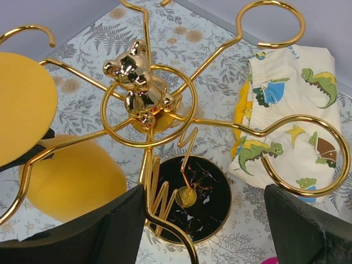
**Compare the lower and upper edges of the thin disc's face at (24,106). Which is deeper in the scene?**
upper

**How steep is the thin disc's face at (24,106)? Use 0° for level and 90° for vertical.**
2°

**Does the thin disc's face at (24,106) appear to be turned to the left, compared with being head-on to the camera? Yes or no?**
yes

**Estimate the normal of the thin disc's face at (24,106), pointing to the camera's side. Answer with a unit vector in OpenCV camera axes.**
(-0.10, -0.48, -0.87)

